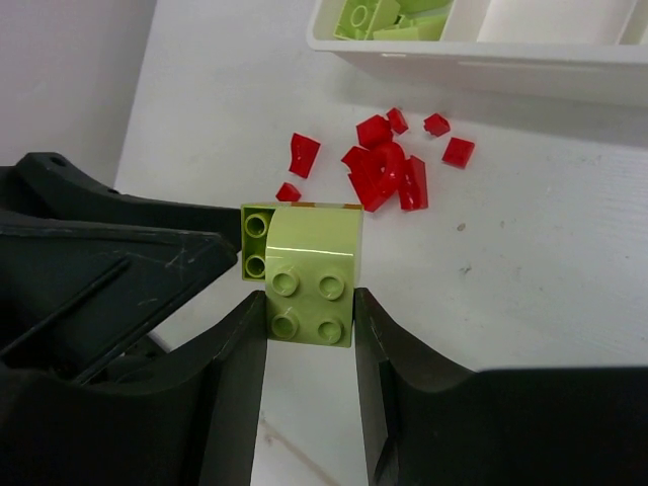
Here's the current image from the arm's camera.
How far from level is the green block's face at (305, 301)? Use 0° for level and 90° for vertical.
35°
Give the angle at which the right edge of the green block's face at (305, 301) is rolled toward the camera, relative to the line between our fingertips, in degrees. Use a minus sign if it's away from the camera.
6
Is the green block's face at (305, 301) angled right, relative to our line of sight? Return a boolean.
false
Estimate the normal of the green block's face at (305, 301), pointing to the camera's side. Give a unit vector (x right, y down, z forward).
(-0.11, 0.05, -0.99)
